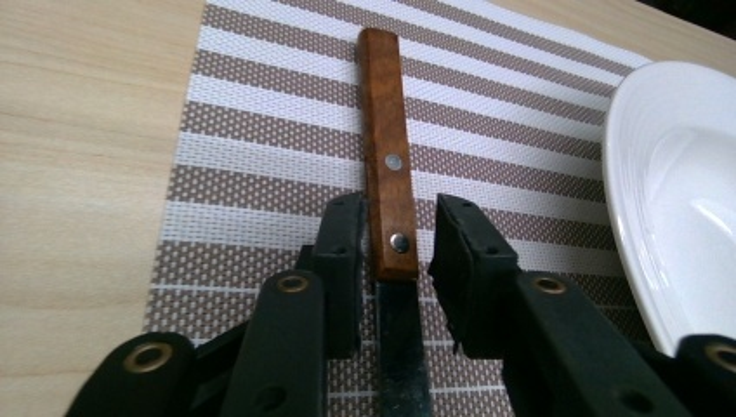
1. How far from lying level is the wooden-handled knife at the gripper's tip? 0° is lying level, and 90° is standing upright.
3 deg
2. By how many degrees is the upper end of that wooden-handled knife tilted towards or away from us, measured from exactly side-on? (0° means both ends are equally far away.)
away by 26 deg
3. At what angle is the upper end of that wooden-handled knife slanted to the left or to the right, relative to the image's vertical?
left by 4 deg
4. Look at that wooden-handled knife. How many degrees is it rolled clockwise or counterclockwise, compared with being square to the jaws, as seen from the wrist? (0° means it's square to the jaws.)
CCW by 3 deg
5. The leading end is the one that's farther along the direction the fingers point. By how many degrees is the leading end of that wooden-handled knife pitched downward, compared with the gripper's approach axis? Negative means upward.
-50
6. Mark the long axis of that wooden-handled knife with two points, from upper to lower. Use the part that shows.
(x=376, y=27) and (x=405, y=415)
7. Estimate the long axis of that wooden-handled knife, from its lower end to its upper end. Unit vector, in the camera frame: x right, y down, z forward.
(-0.05, -0.92, 0.38)
